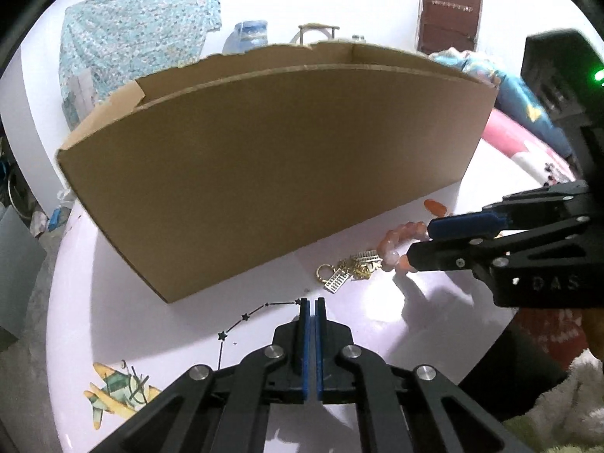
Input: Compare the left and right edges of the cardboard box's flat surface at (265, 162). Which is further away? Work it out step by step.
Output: Normal (right, down, forward): x=0.45, y=0.68, z=-0.58
Result: right
